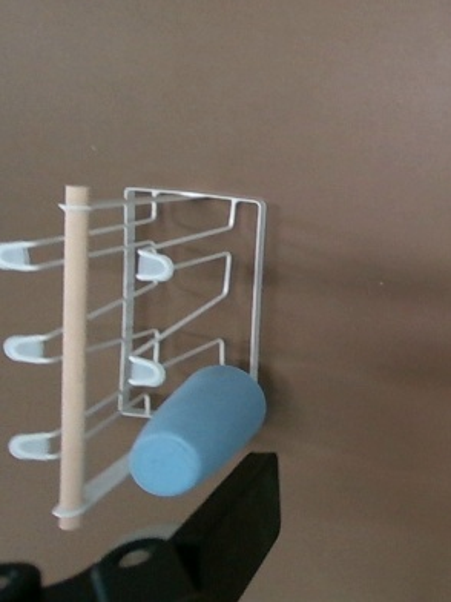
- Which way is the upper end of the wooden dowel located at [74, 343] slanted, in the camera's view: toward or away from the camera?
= Toward.
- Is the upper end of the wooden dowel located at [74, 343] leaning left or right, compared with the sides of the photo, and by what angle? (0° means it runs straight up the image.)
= Right by 1 deg.
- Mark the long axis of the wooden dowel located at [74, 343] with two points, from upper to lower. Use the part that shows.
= [77, 186] and [70, 512]
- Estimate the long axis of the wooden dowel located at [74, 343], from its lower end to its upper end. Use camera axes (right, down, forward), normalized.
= (0.03, -0.96, -0.27)
